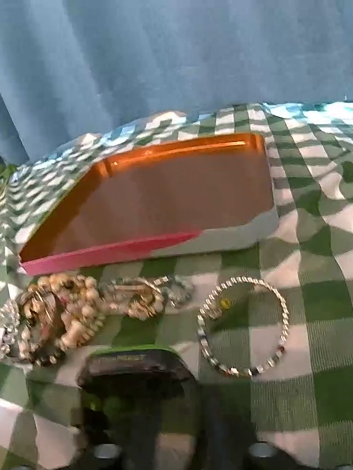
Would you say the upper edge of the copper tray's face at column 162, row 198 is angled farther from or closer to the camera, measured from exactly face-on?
farther from the camera
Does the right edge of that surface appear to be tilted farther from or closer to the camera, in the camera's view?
closer to the camera
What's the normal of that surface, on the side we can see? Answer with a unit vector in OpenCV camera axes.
(-0.26, -0.80, -0.54)
